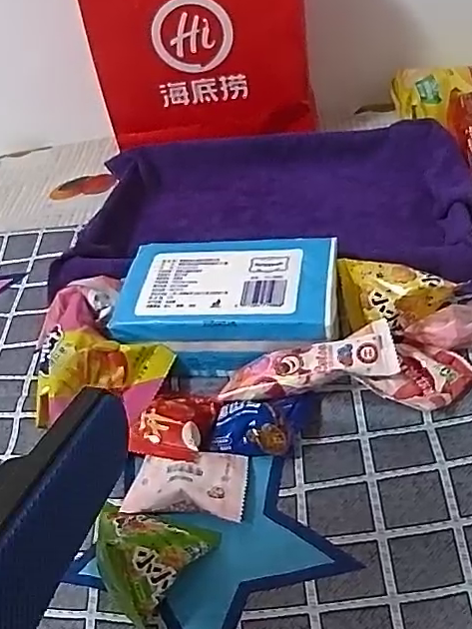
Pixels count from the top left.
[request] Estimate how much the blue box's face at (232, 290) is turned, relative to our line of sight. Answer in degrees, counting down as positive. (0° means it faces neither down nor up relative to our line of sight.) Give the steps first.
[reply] Normal (right, down, forward): x=-0.20, y=-0.68, z=-0.70
Result: -46
